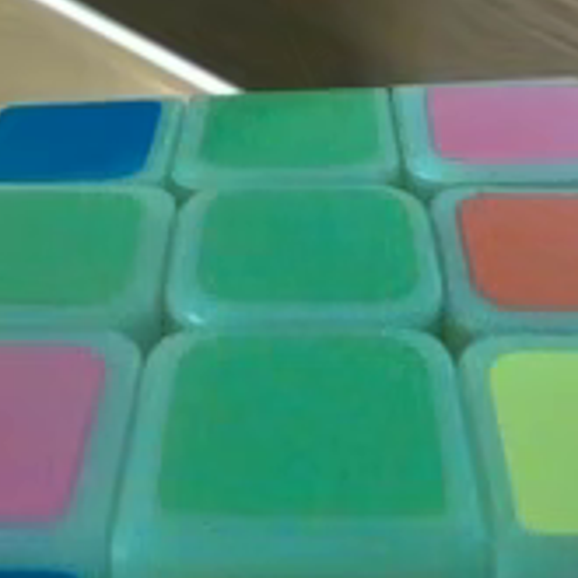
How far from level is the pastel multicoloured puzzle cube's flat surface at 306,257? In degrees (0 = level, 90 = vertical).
54°
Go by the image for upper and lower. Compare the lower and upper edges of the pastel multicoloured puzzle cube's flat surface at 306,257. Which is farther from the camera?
Upper
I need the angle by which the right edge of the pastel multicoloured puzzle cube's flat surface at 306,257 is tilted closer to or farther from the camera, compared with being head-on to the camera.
4° closer
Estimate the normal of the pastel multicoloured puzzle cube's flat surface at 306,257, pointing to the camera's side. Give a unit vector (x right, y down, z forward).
[-0.05, -0.80, -0.60]
